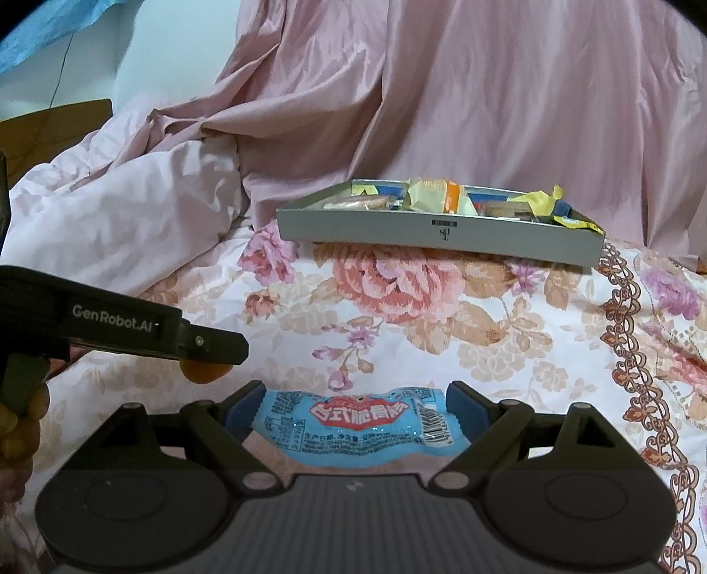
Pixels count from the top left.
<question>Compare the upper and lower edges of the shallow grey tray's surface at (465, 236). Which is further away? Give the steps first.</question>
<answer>Normal (right, down, forward): [-0.30, 0.52, -0.80]
Result: the lower edge</answer>
